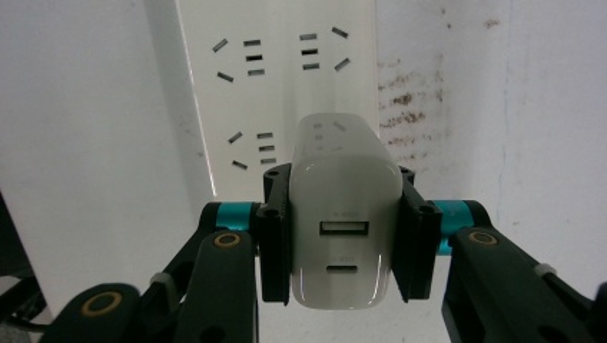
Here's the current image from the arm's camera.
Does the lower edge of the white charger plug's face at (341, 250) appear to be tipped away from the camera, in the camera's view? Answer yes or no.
Yes.

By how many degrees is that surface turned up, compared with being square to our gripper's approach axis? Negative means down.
0

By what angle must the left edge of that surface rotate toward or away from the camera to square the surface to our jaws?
Turn it toward the camera by 1 degree.

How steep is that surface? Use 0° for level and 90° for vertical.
3 degrees.

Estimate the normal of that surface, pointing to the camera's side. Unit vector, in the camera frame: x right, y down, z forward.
[0.00, 0.30, -0.95]

